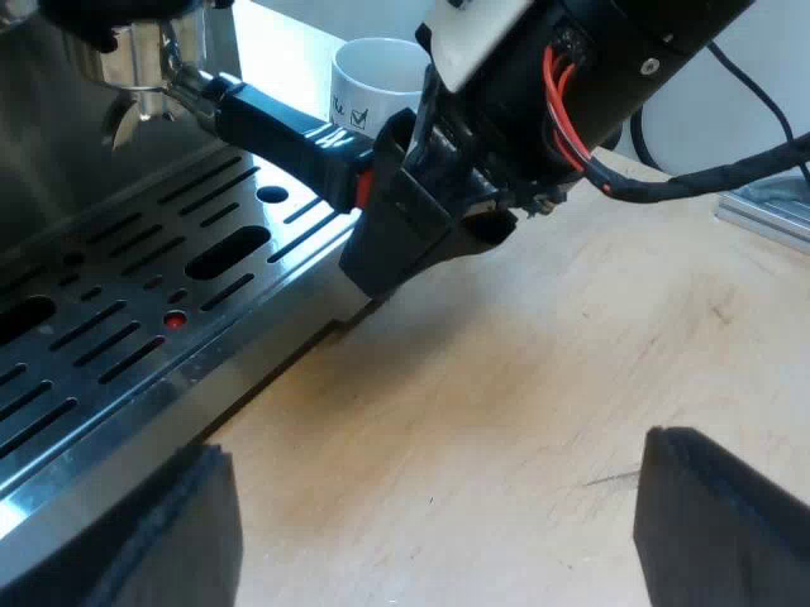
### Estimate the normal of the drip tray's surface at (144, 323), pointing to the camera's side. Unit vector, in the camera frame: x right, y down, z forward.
x=0.12, y=-0.73, z=-0.67

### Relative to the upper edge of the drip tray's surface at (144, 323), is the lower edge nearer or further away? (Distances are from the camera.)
Nearer

